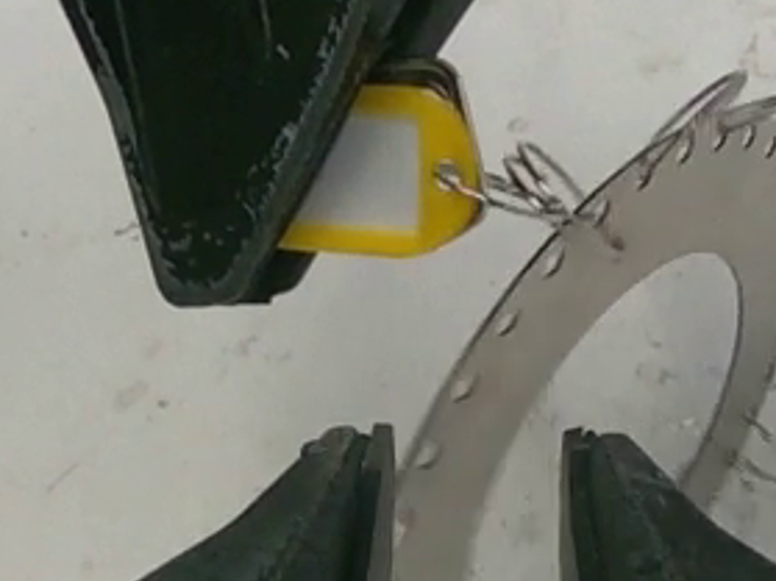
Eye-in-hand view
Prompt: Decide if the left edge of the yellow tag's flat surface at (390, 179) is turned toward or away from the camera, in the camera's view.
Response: away from the camera

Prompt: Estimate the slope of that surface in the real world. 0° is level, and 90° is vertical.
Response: 42°

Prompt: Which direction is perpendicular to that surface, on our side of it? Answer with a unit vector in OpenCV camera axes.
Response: (-0.36, 0.18, -0.92)

